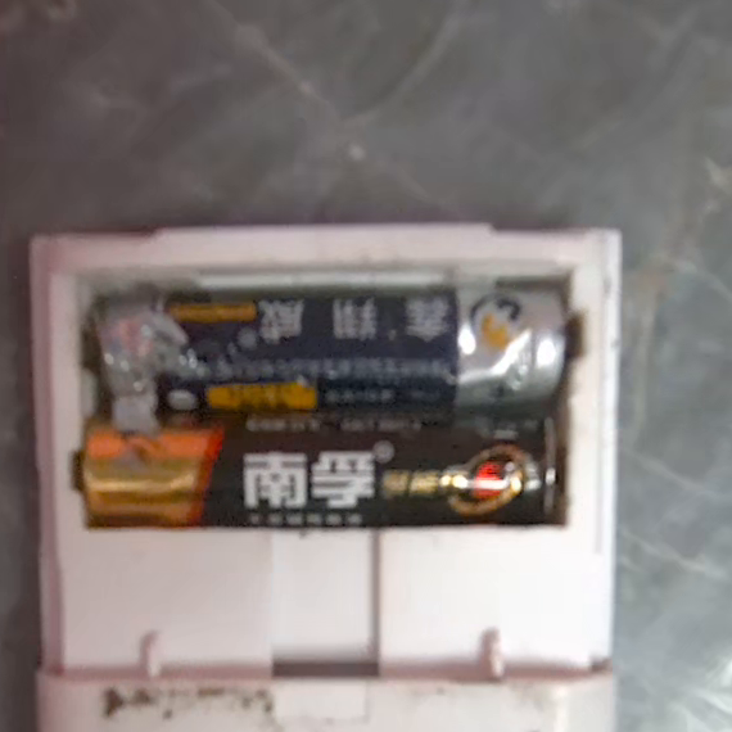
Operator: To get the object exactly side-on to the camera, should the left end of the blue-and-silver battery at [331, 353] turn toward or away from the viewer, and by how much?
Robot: turn it away from the viewer by 1 degree
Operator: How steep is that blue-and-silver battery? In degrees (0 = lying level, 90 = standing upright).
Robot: 1 degree
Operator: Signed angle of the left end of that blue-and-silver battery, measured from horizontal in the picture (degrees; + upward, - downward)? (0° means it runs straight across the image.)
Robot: -1
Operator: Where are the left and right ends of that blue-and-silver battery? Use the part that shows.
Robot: [95, 358] and [568, 348]
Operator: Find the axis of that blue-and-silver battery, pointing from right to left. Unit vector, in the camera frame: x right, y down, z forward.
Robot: [-1.00, 0.01, -0.06]
